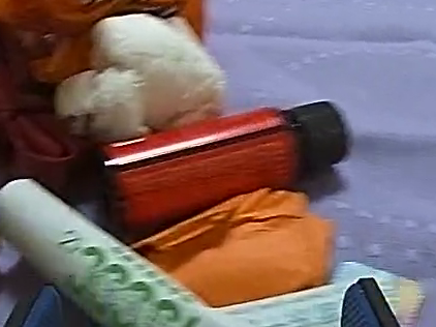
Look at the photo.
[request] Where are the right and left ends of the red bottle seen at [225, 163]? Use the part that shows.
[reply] [347, 127] and [102, 198]
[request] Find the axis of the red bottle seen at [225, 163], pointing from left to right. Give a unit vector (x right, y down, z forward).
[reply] x=0.90, y=-0.26, z=0.36
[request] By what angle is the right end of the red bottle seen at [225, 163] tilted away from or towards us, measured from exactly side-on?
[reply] 23 degrees away
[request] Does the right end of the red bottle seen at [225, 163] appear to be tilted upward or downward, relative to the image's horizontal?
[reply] up
